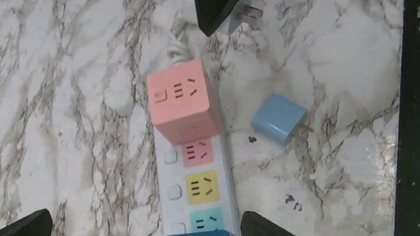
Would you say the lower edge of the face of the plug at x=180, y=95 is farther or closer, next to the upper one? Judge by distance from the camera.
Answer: closer
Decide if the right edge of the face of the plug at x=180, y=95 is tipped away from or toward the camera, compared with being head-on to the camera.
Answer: toward the camera
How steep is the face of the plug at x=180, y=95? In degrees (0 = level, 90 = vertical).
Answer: 1°
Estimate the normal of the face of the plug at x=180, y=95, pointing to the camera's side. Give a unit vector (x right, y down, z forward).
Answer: x=-0.22, y=-0.42, z=-0.88
